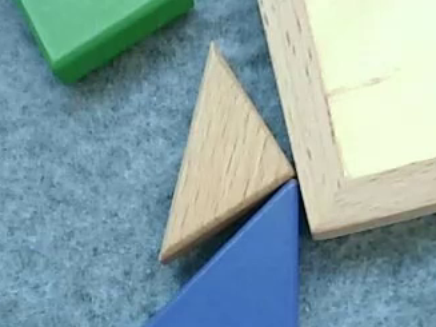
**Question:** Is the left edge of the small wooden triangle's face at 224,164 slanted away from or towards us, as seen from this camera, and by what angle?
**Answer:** 12 degrees away

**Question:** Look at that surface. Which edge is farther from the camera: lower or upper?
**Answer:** upper

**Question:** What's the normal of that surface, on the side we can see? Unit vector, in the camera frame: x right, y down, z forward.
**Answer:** [-0.20, -0.30, -0.93]

